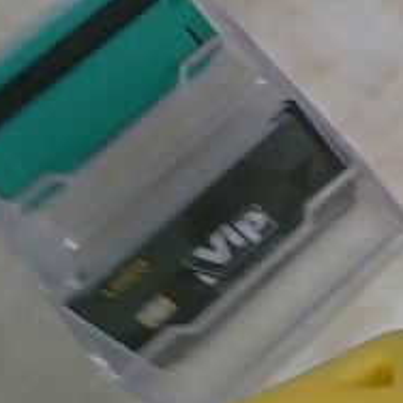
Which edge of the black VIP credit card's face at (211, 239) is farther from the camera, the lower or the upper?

The lower edge.

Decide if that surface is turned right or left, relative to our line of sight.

Right.

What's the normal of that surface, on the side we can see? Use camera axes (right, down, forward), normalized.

[0.39, 0.52, -0.76]

